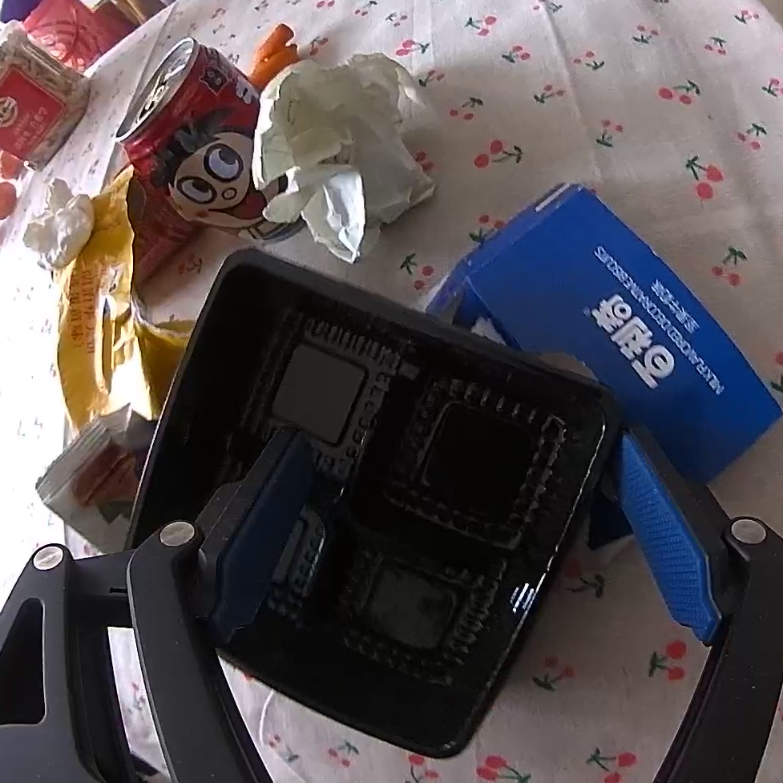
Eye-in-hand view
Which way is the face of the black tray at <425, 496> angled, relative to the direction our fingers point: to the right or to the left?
Left.
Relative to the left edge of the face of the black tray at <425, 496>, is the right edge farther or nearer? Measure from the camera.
Nearer.
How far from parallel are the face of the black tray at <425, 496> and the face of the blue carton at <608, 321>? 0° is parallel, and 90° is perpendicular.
10 degrees.
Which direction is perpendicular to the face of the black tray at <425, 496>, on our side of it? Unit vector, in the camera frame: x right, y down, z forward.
(-0.32, -0.07, -0.95)
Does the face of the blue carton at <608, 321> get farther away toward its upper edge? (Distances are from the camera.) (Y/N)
Y
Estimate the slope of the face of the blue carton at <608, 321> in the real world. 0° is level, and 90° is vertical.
4 degrees.
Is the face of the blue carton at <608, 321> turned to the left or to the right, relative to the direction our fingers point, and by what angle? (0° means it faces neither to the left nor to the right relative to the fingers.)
Left by 23 degrees.
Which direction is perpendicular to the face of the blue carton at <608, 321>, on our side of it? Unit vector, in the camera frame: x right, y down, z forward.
(-0.45, -0.16, -0.88)
